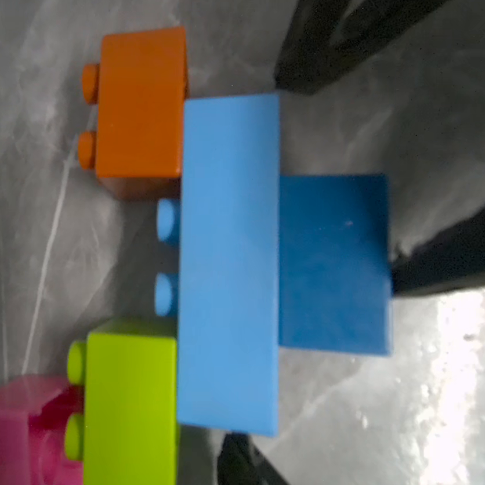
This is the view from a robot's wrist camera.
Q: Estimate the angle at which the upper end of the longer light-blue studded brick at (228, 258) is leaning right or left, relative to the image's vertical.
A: Left by 2 degrees
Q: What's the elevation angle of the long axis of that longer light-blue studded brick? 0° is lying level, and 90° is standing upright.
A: 2 degrees
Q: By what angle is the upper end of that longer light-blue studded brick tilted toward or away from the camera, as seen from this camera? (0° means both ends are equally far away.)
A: Away from the camera by 4 degrees
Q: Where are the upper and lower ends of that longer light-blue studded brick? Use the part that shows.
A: (222, 95) and (234, 431)
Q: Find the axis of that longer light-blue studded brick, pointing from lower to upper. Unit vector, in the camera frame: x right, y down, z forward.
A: [-0.04, -0.99, 0.09]
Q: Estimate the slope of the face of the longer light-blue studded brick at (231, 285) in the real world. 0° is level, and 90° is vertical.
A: 1 degree
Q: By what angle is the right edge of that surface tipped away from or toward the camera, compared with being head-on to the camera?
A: Away from the camera by 2 degrees
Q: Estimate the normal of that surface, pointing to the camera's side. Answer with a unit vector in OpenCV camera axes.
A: [0.06, -0.09, -0.99]
